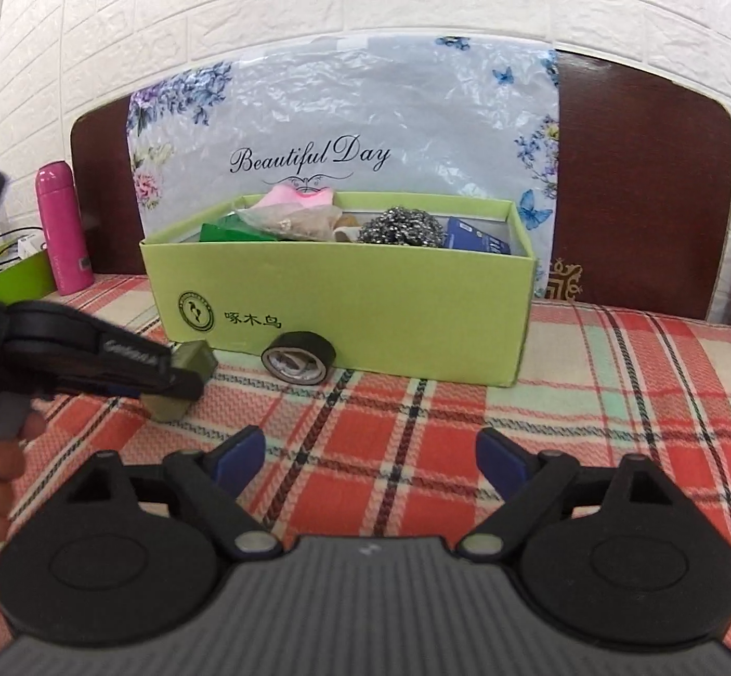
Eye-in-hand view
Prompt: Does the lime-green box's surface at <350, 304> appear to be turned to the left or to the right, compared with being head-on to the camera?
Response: To the left

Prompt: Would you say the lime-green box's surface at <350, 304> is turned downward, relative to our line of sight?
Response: Yes

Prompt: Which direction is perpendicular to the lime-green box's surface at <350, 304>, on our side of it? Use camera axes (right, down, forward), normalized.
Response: (-0.27, 0.54, -0.80)

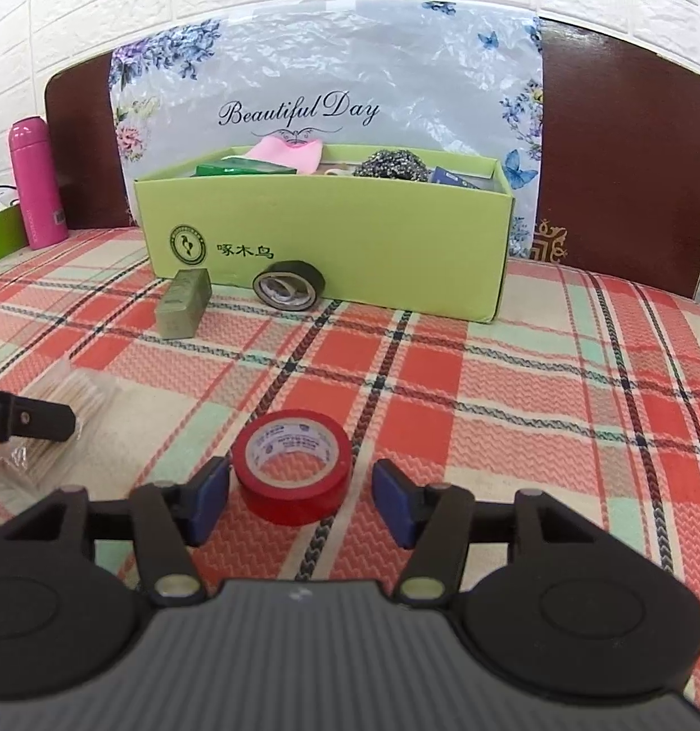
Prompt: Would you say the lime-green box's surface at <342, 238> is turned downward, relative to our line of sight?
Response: Yes

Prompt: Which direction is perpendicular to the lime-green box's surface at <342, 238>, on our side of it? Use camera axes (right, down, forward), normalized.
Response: (-0.29, 0.60, -0.75)

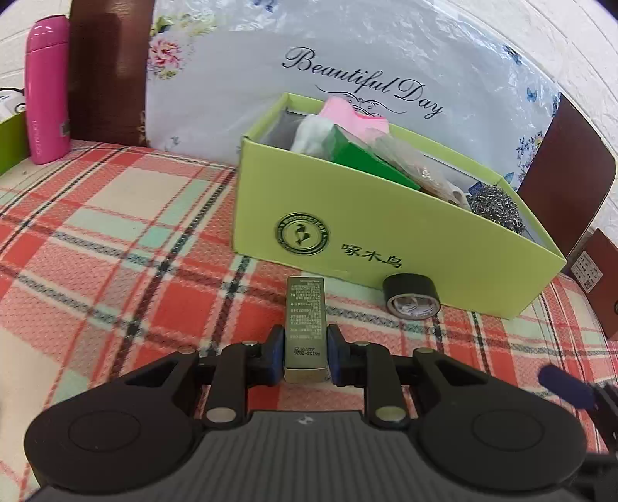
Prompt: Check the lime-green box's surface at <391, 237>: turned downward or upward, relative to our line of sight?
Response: Downward

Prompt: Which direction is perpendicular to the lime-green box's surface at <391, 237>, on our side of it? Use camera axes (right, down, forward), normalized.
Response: (-0.09, 0.67, -0.74)

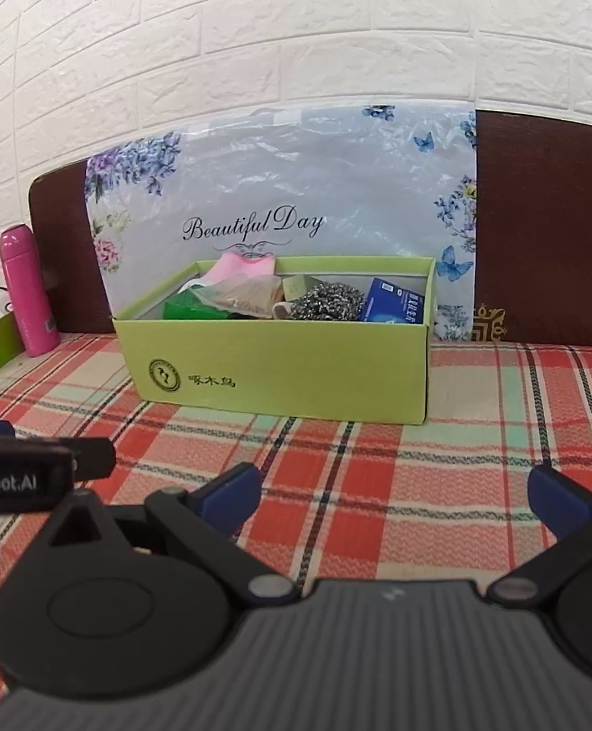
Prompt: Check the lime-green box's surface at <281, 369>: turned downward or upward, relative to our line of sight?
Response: Downward

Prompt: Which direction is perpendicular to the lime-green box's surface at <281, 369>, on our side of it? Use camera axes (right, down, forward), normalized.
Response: (-0.31, 0.55, -0.78)

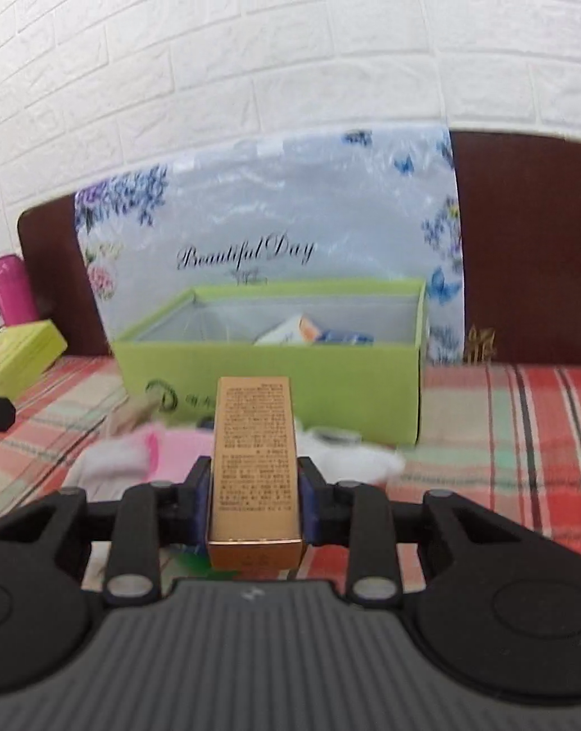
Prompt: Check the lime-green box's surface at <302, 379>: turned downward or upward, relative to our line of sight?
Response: Downward

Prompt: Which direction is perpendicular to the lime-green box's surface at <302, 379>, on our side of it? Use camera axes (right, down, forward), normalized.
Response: (-0.31, 0.49, -0.81)

